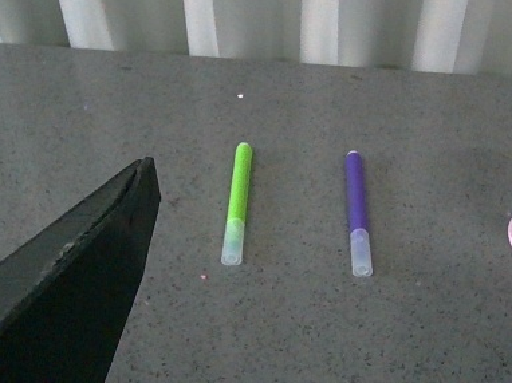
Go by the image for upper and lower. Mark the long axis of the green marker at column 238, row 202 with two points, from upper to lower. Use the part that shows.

column 245, row 142 and column 231, row 264

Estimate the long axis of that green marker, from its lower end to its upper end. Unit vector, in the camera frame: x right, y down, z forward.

[0.05, -0.72, 0.69]

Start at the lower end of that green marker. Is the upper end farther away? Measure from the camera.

Yes.

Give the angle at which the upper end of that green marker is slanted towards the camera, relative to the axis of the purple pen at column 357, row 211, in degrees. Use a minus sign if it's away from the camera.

1

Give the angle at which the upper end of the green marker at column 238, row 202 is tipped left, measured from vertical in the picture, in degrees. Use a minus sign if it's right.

-7

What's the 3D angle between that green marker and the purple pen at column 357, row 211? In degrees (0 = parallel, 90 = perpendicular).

3 degrees.

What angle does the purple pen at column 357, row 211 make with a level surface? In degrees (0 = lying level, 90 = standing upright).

1 degree.

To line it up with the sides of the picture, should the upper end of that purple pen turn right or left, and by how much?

Turn it right by 4 degrees.

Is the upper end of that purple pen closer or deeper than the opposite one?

Deeper.

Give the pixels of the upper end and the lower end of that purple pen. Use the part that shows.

column 353, row 150 and column 362, row 275

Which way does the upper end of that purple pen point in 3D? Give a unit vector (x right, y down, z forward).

[0.10, -0.70, 0.71]

